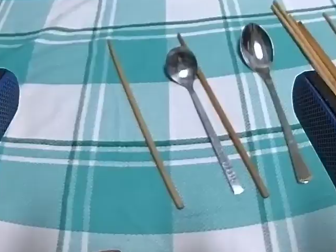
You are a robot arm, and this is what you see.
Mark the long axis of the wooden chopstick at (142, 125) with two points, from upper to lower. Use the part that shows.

(107, 39) and (181, 209)

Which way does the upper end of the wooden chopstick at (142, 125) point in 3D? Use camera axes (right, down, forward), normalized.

[-0.38, -0.80, 0.47]

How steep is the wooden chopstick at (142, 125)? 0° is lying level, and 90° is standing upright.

1 deg

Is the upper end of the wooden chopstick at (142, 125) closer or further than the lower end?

further

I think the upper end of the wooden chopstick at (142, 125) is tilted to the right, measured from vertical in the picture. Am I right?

no

